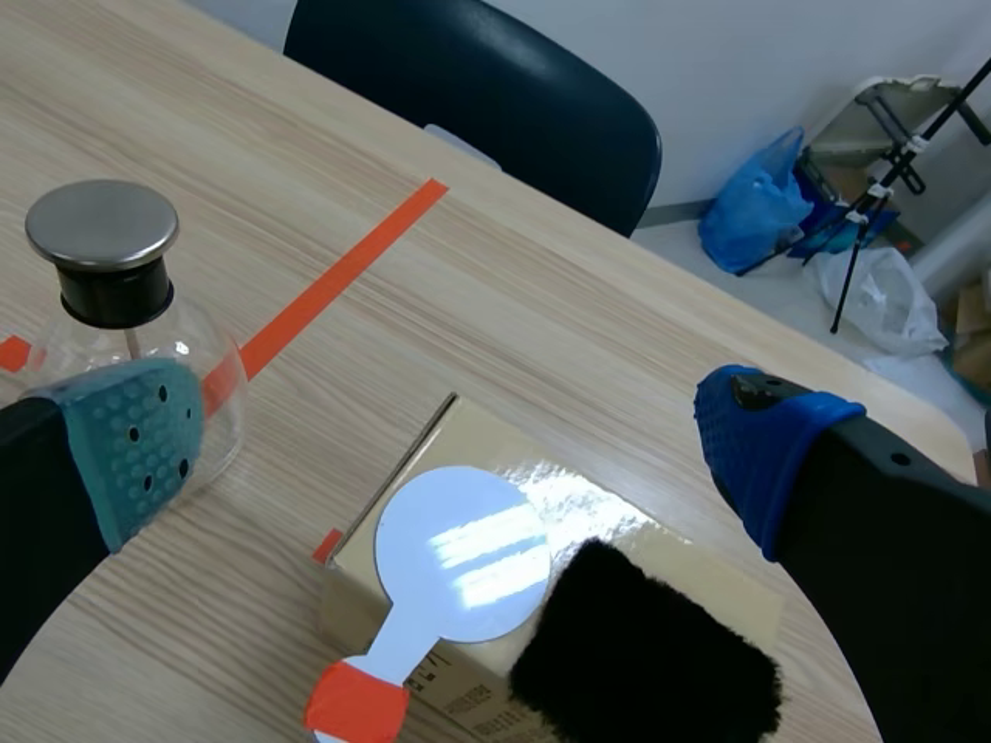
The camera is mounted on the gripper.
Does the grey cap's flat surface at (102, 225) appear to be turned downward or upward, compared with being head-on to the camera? upward
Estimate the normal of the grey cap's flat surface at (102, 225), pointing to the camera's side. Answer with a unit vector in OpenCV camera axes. (0.25, -0.58, -0.77)
